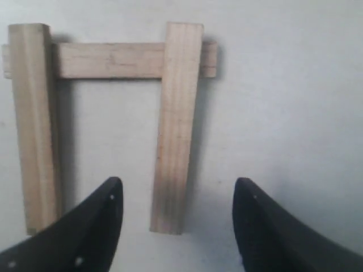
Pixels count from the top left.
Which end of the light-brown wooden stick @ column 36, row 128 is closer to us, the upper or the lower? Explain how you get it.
Ends: lower column 43, row 231; upper column 28, row 23
Axis, upper to lower (right, down, forward): (-0.01, 0.98, 0.19)
Result: upper
